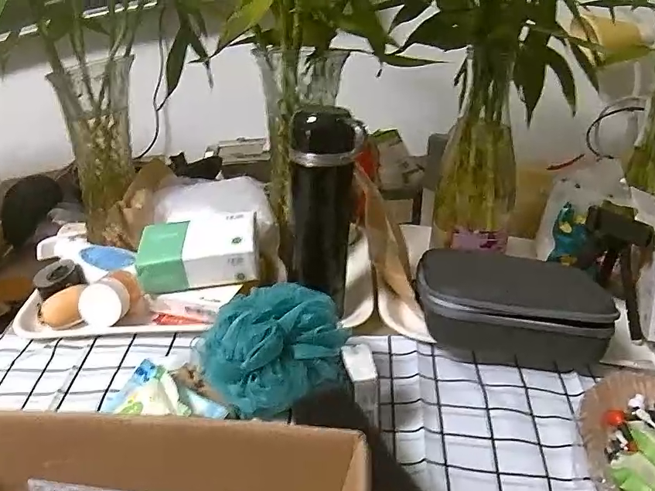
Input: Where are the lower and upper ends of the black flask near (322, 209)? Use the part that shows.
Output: (315, 314) and (329, 107)
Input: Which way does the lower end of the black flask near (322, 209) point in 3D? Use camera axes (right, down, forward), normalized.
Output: x=-0.06, y=0.89, z=0.44
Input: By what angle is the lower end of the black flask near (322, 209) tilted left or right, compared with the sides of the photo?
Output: Left by 4°
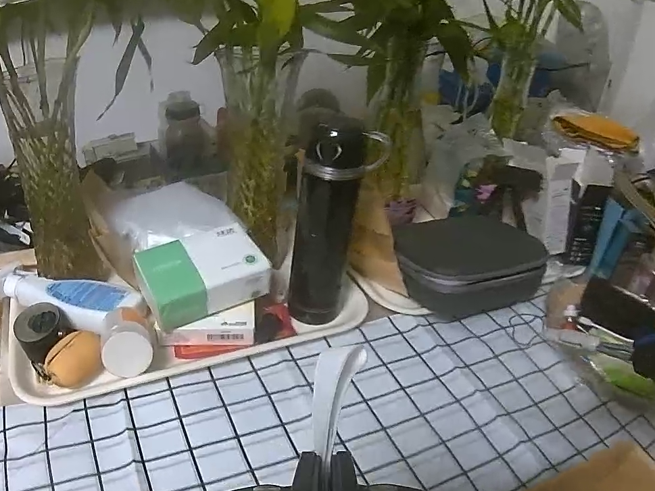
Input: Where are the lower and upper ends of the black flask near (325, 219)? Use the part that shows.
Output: (309, 324) and (341, 115)
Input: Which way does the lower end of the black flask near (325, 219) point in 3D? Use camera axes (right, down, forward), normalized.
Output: x=-0.13, y=0.85, z=0.51
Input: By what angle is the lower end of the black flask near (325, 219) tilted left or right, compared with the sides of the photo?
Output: Left by 9°
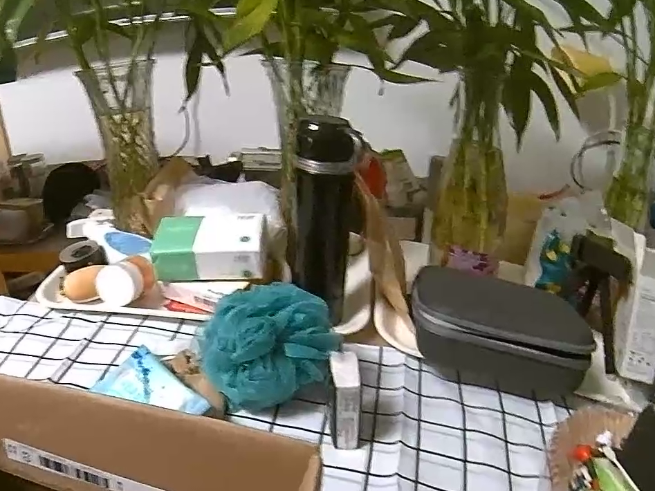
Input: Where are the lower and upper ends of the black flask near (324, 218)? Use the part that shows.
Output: (317, 322) and (327, 116)
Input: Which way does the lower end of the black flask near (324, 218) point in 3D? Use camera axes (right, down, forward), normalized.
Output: x=-0.08, y=0.90, z=0.43
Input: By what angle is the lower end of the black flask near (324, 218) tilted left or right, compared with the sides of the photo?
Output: Left by 3°
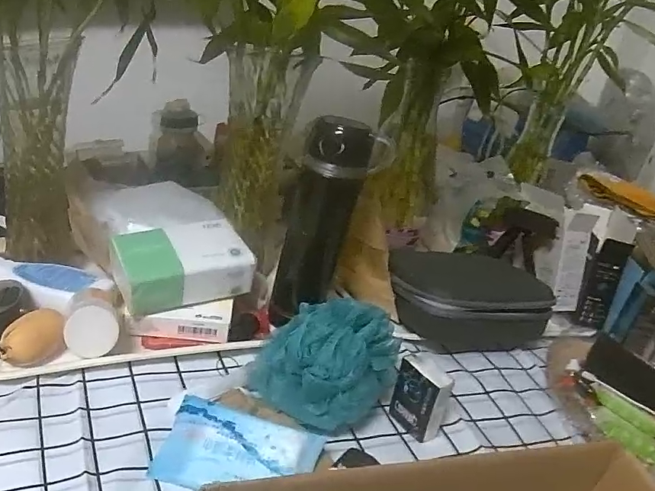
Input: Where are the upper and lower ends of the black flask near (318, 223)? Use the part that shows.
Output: (347, 118) and (291, 329)
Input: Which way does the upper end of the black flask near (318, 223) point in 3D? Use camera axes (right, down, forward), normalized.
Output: x=0.24, y=-0.89, z=-0.38
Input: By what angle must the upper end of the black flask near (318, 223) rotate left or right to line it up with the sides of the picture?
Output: Turn it left by 15°
